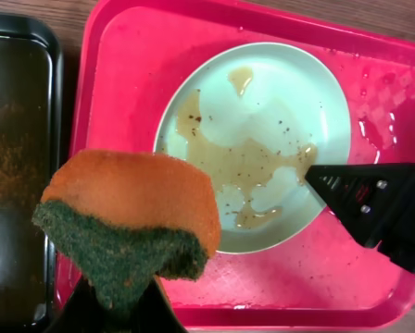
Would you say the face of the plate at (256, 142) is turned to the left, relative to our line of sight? no
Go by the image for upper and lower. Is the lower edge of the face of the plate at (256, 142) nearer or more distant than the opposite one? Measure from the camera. more distant
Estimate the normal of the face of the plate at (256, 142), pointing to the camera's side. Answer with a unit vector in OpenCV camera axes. [0.41, 0.23, -0.88]
